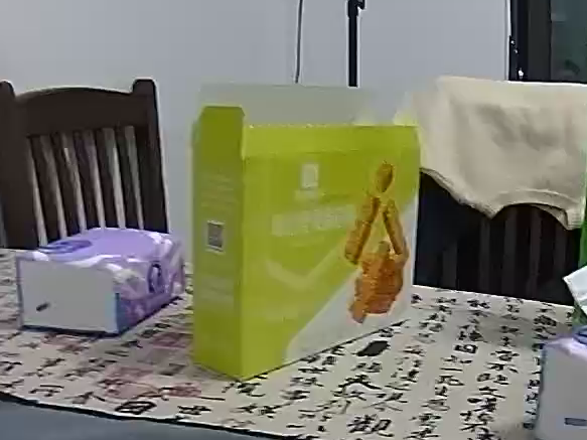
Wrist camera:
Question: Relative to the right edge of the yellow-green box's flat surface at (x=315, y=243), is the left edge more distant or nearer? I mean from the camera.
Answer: nearer

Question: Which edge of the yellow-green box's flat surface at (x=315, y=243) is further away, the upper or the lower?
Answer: lower

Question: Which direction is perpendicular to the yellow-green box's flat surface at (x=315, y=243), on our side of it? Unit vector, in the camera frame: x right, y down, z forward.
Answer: x=0.75, y=0.15, z=-0.64

